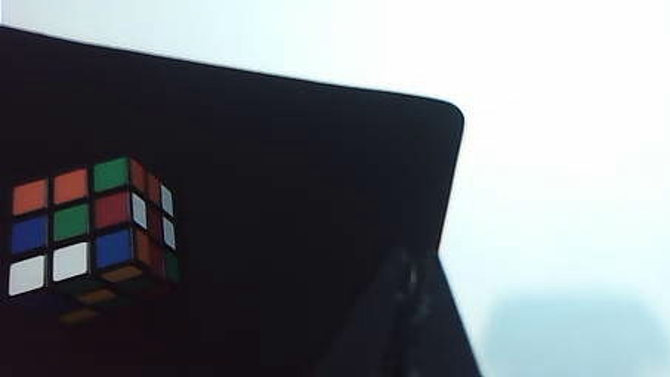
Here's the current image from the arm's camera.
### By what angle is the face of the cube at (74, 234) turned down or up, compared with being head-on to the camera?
Up by 21°.

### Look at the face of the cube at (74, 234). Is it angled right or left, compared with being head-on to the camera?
Left.

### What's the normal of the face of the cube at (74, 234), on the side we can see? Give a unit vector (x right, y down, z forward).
[-0.18, -0.34, -0.92]

